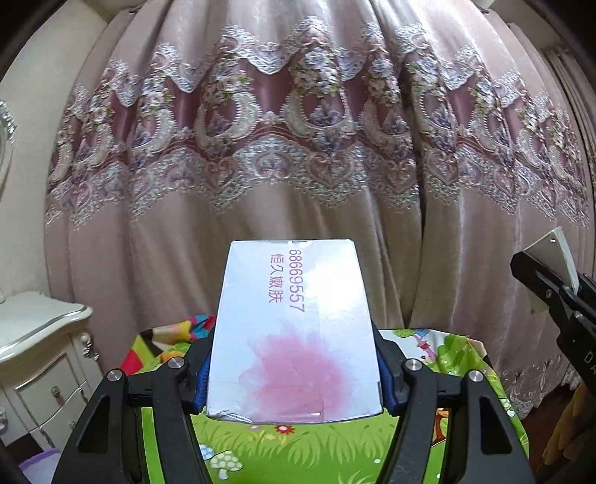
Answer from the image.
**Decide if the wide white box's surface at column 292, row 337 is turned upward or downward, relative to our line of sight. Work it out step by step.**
Normal (right, down, forward): [0.01, -0.69, -0.72]
Result: Up

